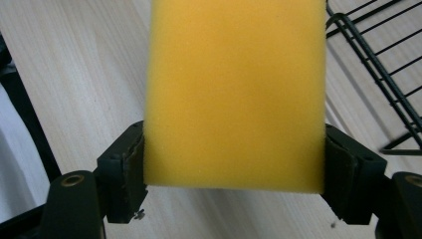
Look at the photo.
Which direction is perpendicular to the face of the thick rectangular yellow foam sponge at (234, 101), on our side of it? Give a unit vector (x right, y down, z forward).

(-0.03, -0.02, -1.00)

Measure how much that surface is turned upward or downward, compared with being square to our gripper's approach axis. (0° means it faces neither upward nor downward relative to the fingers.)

up by 19°

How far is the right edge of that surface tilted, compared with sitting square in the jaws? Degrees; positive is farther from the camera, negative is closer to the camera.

-2

